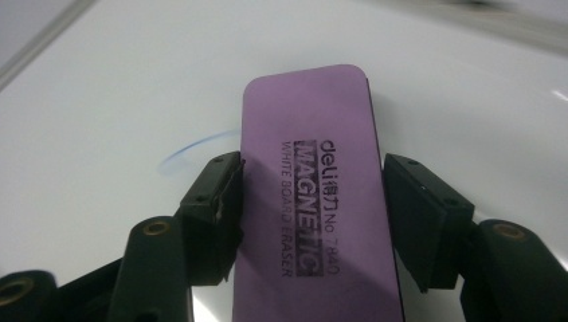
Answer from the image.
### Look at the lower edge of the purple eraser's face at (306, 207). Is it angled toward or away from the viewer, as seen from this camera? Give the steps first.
Normal (right, down, forward): [-0.19, -0.34, -0.92]
Result: toward

